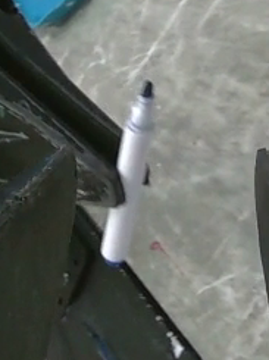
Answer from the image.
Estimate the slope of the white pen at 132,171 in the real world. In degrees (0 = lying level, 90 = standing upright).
20°
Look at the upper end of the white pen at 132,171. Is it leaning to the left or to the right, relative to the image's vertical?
right
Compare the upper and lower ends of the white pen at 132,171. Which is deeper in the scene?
lower
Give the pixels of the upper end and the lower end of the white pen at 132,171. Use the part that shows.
149,81 and 114,265
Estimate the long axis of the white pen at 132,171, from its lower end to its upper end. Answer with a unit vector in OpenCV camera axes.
x=0.14, y=-0.73, z=-0.67
